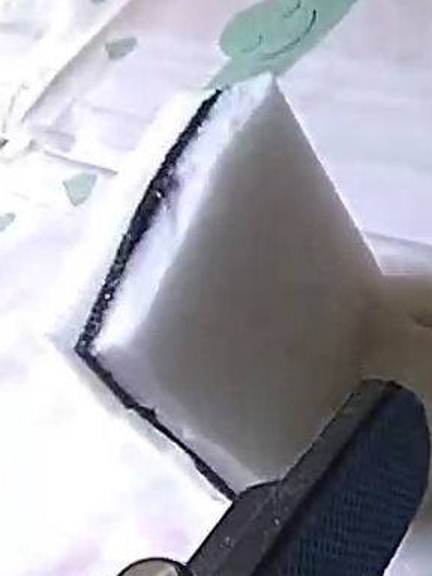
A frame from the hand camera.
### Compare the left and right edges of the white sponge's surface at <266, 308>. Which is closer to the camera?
left

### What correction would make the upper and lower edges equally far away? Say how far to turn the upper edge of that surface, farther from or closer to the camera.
turn it 5 degrees farther from the camera

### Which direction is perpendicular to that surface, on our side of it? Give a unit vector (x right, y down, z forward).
x=0.73, y=0.05, z=-0.68

